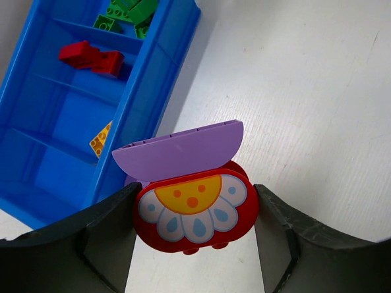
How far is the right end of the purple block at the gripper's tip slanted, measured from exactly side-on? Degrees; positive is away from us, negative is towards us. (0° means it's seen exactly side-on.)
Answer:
-9
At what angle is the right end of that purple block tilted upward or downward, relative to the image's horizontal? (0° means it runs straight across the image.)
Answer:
Up by 13 deg.
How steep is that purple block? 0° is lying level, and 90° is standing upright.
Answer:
11 deg.
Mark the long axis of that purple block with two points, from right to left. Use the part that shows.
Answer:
(246, 140) and (116, 169)
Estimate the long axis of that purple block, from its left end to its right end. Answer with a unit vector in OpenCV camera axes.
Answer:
[0.97, -0.22, -0.08]
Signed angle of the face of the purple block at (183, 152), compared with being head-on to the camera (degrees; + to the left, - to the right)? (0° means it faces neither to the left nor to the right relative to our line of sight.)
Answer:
5
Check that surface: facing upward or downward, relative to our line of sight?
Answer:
Down.
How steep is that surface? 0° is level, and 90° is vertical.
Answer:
25 deg.
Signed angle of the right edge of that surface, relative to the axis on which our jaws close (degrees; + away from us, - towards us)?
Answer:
0
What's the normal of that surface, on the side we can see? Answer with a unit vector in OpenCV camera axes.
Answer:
[-0.04, 0.17, -0.98]
